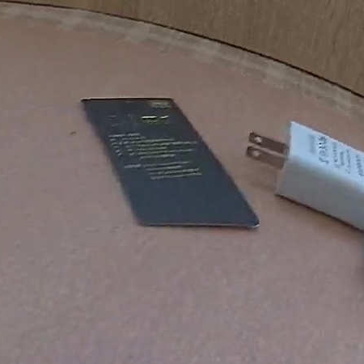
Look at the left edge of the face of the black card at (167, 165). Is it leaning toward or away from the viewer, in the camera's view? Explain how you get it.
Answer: Normal (right, down, forward): (0.17, -0.78, -0.60)
Result: Toward the viewer
